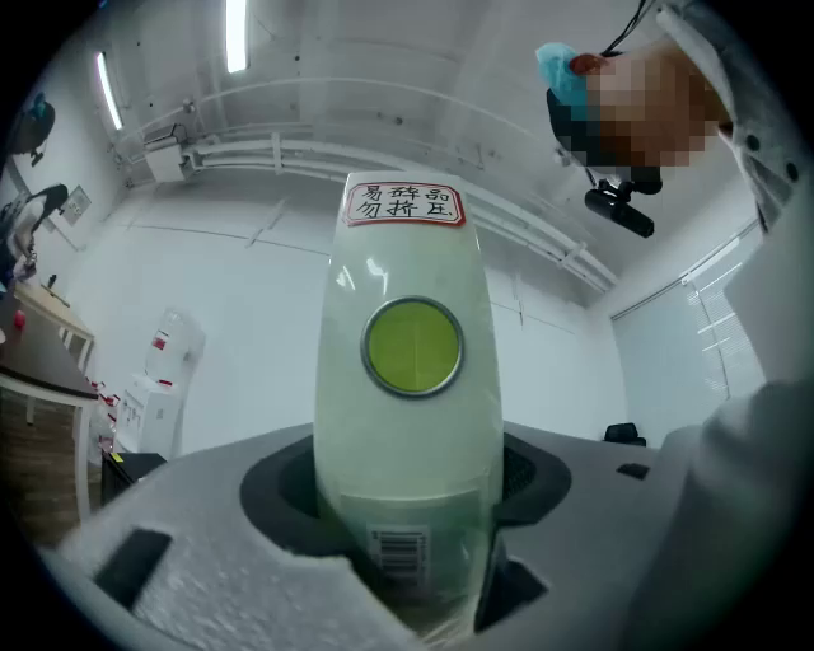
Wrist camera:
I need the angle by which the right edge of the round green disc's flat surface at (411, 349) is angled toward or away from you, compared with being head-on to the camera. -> Away by 4 degrees.
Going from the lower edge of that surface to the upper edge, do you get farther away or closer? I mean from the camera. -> Farther away.
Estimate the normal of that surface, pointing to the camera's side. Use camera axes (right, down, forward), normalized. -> x=0.05, y=-0.32, z=-0.95
